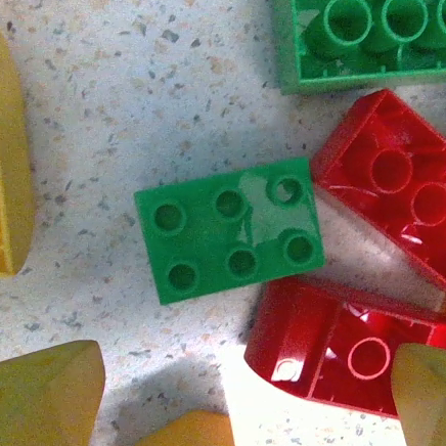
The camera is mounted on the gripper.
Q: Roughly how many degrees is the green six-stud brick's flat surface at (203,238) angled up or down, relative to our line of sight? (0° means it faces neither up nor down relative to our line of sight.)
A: Down by 12 degrees
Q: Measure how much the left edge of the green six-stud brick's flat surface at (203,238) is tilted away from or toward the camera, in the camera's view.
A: Toward the camera by 1 degree
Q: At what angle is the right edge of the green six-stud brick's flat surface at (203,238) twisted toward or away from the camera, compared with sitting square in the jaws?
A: Away from the camera by 8 degrees
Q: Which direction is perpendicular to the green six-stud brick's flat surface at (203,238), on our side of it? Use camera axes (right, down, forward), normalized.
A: [0.07, 0.16, -0.98]
